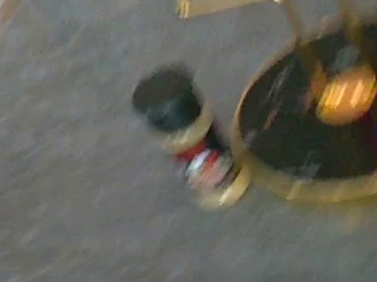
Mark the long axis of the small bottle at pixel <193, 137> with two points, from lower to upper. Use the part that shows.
<232, 203> and <154, 72>
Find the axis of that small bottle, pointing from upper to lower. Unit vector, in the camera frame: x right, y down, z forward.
x=0.41, y=0.67, z=0.62
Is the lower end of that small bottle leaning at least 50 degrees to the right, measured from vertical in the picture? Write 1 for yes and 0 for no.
0
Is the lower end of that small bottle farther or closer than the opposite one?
farther
